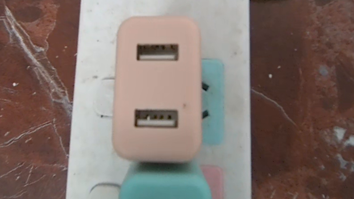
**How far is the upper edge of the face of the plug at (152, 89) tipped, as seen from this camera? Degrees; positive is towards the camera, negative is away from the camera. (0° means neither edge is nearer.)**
-6

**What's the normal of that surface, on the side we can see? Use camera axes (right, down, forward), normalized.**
[-0.02, -0.07, -1.00]

